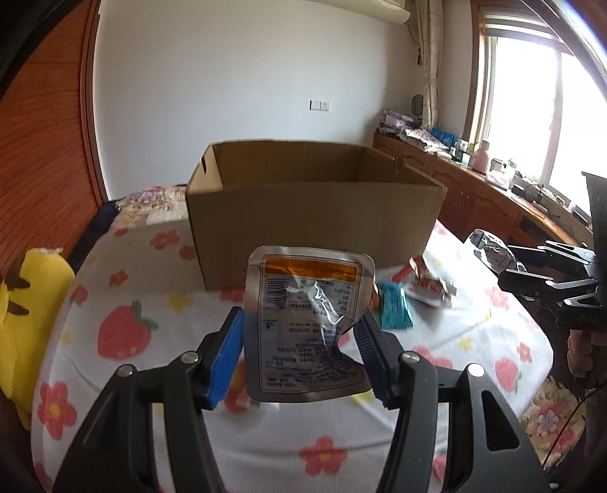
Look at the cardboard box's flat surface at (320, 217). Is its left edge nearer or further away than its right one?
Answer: Nearer.
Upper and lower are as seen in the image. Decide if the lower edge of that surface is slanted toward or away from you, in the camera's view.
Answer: Away.
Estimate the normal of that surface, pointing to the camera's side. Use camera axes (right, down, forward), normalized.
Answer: (0.27, 0.61, -0.75)
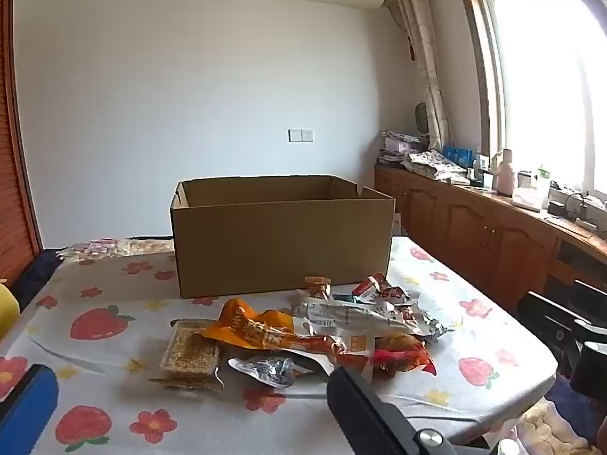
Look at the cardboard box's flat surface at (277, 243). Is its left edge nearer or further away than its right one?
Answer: Nearer.
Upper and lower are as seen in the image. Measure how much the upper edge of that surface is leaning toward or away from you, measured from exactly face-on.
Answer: Toward by 22°.
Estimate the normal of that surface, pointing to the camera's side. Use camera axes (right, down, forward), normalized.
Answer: (0.31, 0.32, -0.90)
